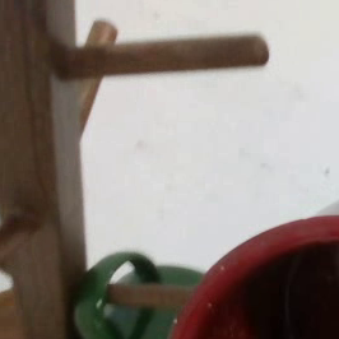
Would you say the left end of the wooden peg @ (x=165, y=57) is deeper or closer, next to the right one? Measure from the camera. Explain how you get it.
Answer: Ends: left (x=55, y=65); right (x=268, y=49)
Axis, right to left (right, down, forward): [-0.87, 0.06, 0.48]
Result: deeper
